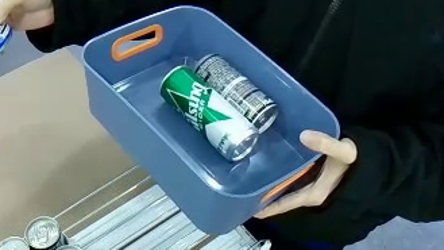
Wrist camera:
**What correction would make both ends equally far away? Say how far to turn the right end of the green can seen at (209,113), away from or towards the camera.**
turn it 25° away from the camera

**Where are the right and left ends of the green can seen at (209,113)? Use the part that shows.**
(250,152) and (166,75)

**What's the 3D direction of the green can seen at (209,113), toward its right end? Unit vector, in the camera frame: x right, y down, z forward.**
[0.68, 0.63, -0.38]

